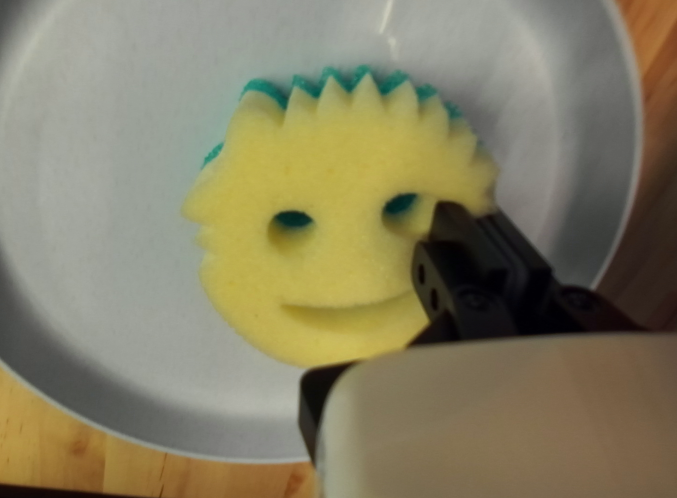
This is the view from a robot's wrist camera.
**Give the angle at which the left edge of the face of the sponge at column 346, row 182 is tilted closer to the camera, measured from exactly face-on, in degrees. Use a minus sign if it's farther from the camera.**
7

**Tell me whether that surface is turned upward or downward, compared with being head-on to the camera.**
down

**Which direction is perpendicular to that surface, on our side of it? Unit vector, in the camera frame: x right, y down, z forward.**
(0.09, 0.46, -0.88)

